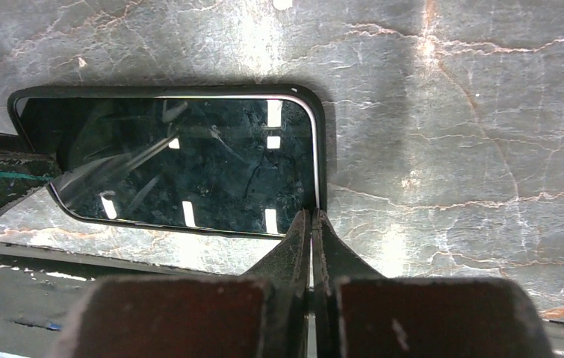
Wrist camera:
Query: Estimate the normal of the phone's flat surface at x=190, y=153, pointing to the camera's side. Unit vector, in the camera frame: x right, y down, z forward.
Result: [-0.25, 0.46, -0.85]
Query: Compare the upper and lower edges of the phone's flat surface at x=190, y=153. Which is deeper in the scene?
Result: lower
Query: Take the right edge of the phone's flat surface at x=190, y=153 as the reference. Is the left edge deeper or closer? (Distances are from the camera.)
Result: deeper
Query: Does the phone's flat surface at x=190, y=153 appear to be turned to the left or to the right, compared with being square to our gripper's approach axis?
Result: left
